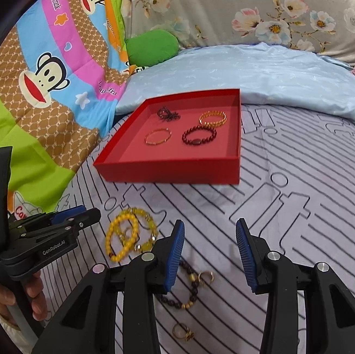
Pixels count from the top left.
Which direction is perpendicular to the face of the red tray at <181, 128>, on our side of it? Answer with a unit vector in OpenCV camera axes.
[-0.28, -0.63, -0.72]

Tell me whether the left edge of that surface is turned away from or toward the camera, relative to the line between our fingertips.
Away from the camera

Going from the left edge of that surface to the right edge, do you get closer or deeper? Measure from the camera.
Closer

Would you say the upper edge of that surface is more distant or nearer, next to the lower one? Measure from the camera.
More distant

